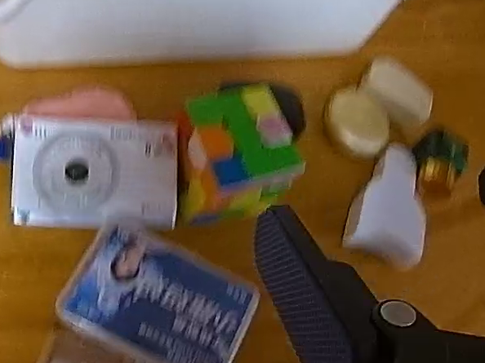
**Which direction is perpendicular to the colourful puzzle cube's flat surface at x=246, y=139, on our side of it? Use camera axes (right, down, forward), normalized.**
x=0.35, y=-0.41, z=-0.84

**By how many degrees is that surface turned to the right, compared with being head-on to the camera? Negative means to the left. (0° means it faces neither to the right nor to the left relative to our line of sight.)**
24

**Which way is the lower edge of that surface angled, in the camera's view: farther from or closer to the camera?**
Closer

